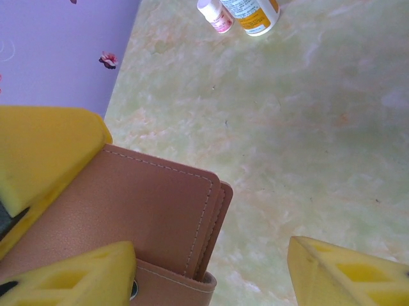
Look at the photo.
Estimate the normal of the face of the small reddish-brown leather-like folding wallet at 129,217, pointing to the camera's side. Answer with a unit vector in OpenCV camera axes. x=0.00, y=-0.07, z=-1.00
